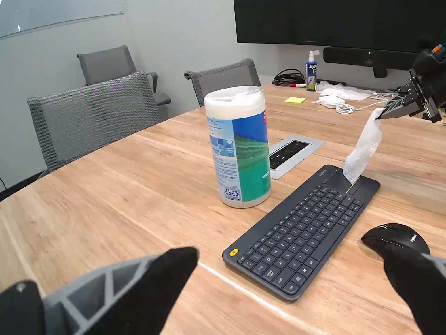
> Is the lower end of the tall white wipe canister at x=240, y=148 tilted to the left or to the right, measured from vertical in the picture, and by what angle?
Right by 6 degrees.
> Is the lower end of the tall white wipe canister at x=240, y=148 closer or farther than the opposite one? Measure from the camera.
Farther.
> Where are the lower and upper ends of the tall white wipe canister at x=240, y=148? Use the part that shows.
x=247, y=207 and x=234, y=87
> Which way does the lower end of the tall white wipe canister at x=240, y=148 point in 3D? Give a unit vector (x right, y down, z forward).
[0.13, 0.88, 0.45]
